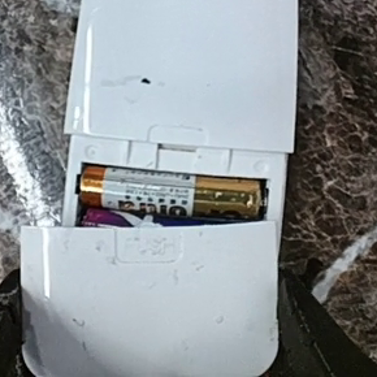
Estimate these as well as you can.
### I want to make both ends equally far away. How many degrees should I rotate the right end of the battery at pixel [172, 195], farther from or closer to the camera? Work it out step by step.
Ends: right [264, 201]; left [79, 184]
Axis, left to right (right, down, forward): (1.00, 0.09, 0.00)
Result: turn it 2 degrees farther from the camera

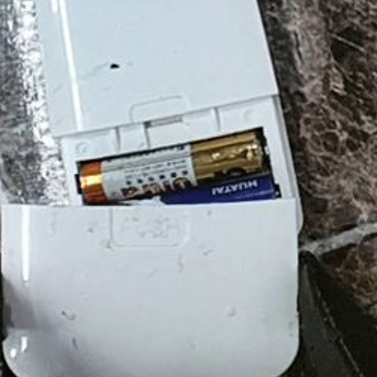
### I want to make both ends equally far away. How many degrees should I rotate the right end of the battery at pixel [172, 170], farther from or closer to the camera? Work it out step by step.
Ends: right [264, 150]; left [80, 187]
Axis, left to right (right, down, forward): (0.98, -0.19, -0.09)
Result: turn it 7 degrees farther from the camera

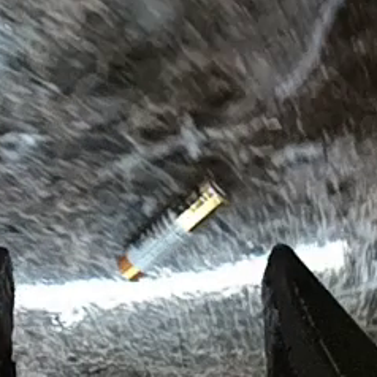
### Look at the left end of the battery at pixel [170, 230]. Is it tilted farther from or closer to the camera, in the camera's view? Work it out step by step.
Ends: left [121, 272]; right [219, 187]
Axis, right to left (right, down, forward): (-0.67, 0.63, 0.39)
Result: farther

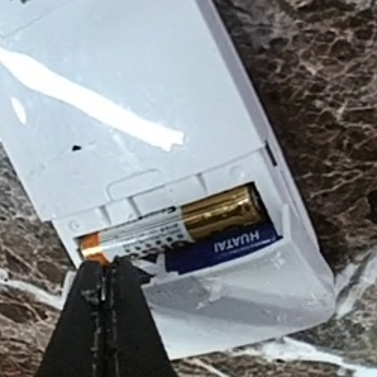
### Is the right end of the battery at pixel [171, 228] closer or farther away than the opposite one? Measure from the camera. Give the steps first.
Ends: right [260, 198]; left [81, 252]
Axis, left to right (right, down, forward): (0.89, -0.30, -0.35)
Result: closer

